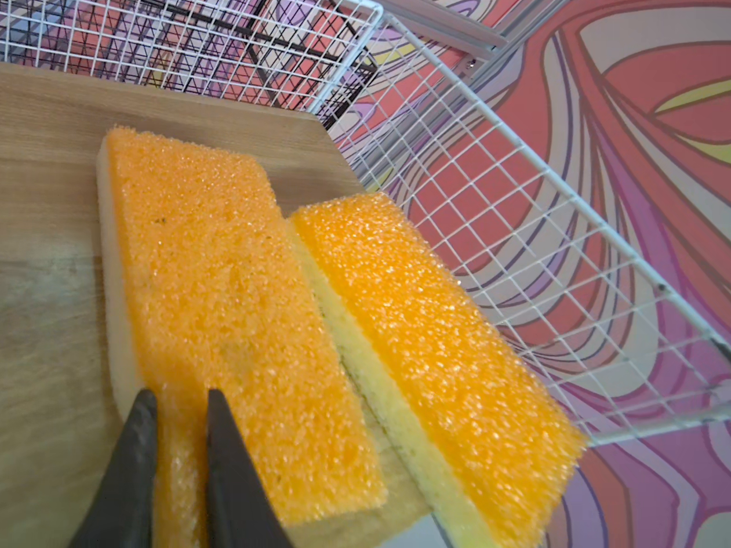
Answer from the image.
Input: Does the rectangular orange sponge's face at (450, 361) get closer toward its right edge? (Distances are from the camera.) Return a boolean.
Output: false
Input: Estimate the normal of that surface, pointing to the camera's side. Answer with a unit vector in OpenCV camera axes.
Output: (0.59, -0.51, -0.62)
